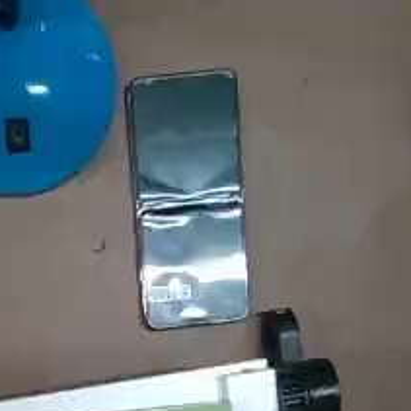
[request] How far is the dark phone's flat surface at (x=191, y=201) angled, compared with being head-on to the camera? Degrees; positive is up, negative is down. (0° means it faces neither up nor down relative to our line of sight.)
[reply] 7
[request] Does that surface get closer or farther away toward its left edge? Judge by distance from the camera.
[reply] Closer.
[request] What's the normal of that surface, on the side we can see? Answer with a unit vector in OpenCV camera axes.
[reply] (0.20, -0.12, -0.97)
